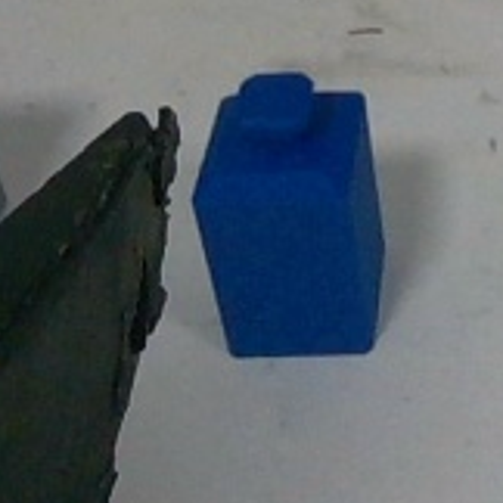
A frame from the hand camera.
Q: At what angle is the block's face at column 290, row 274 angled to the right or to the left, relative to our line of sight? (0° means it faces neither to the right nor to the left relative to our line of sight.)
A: Left by 9°.
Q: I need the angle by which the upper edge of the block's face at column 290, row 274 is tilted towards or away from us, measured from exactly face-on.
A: Towards by 52°.
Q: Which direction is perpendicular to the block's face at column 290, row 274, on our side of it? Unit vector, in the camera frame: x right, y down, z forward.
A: (-0.12, 0.77, -0.63)
